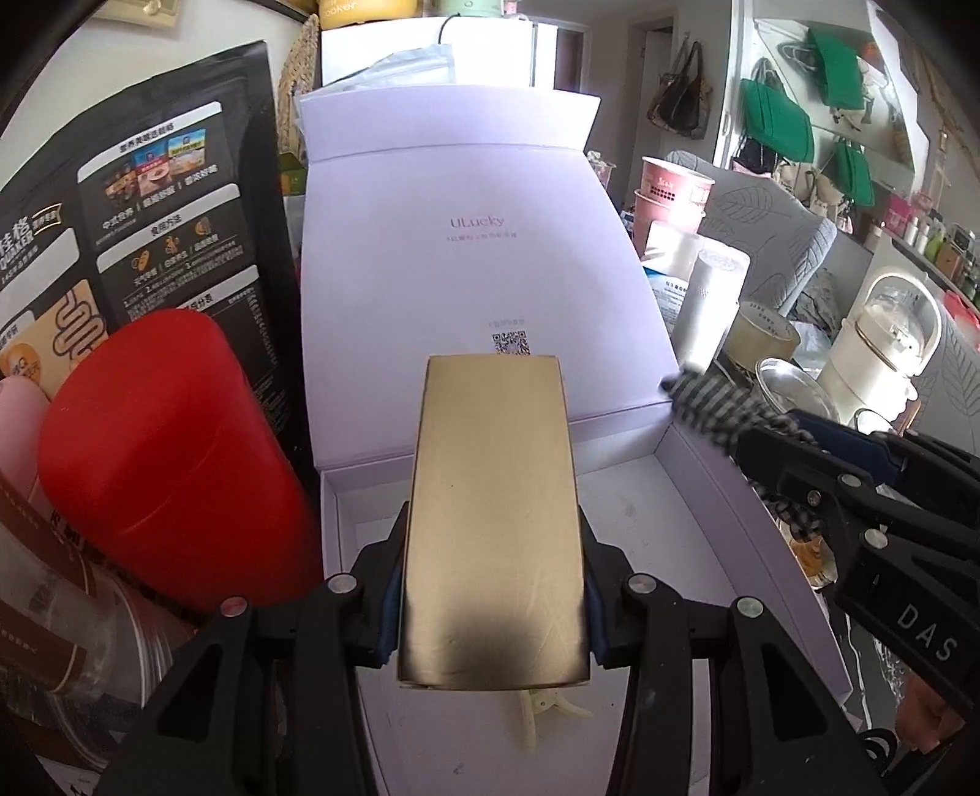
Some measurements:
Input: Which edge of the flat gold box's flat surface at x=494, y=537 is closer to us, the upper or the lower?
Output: lower
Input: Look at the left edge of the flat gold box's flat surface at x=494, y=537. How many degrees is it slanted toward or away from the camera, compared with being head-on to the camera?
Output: 0°
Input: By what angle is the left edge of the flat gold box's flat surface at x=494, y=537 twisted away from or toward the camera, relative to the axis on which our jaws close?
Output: 2° away
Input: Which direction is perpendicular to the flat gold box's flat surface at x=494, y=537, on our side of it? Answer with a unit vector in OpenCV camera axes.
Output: x=-0.01, y=-0.53, z=-0.85
